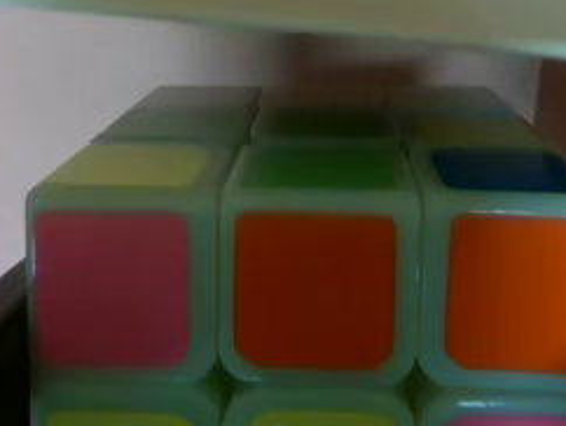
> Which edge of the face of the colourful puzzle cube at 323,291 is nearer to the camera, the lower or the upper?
the upper edge
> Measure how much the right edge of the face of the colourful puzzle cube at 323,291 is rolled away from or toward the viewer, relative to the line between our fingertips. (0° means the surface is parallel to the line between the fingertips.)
0 deg
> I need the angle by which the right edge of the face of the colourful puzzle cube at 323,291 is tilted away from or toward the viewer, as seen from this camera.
0 deg
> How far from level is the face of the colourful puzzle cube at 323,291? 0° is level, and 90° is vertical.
7 deg
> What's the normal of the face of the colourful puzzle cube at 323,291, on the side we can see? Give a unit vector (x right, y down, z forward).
x=-0.05, y=0.34, z=-0.94
